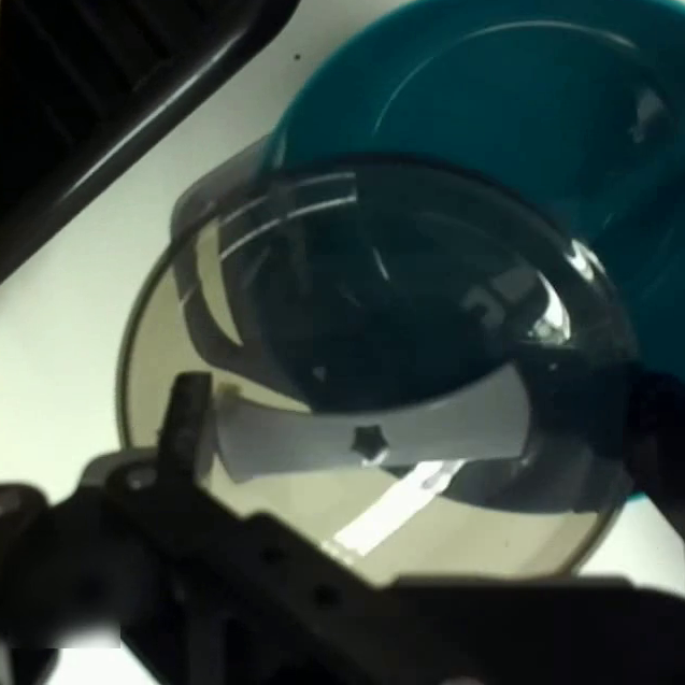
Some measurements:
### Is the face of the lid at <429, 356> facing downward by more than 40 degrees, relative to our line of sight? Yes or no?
no

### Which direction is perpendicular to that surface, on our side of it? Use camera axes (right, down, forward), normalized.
[-0.11, 0.29, -0.95]

